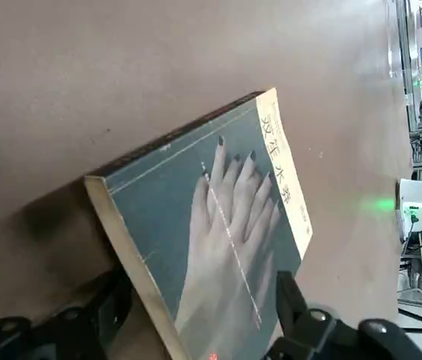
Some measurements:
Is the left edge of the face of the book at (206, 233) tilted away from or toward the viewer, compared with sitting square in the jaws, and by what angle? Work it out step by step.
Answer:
Normal (right, down, forward): x=0.82, y=-0.13, z=-0.56
Line between the fingertips: x=1.00, y=0.00, z=-0.05
Result: toward by 58 degrees
